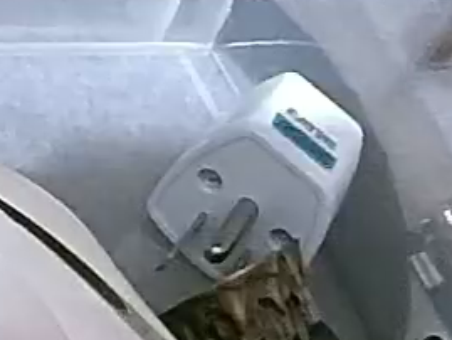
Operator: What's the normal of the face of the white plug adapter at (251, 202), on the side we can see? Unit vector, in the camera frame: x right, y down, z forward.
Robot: (-0.21, 0.01, -0.98)
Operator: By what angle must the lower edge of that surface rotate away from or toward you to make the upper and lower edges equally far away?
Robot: Turn it toward me by 2°
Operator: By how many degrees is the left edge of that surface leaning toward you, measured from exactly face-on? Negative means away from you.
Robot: -11
